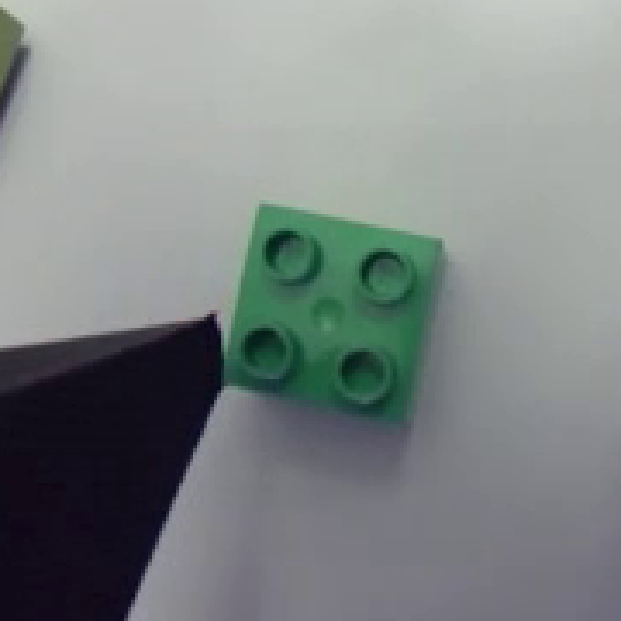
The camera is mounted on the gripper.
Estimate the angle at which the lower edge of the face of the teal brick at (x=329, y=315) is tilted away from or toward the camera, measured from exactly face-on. Toward the camera by 2 degrees.
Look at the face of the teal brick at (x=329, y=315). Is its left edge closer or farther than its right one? Farther.
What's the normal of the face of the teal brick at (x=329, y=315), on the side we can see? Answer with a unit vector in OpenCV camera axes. (-0.18, -0.05, -0.98)
